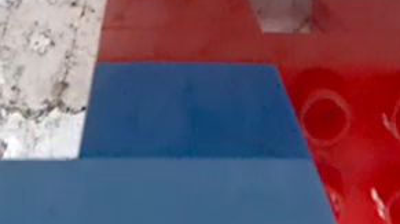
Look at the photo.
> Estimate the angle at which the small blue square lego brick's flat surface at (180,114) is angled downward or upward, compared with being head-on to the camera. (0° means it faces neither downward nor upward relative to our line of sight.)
Upward by 66 degrees.
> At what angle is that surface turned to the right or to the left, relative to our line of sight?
To the left by 3 degrees.
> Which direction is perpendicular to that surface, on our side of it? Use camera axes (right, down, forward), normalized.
[-0.01, -0.92, -0.40]
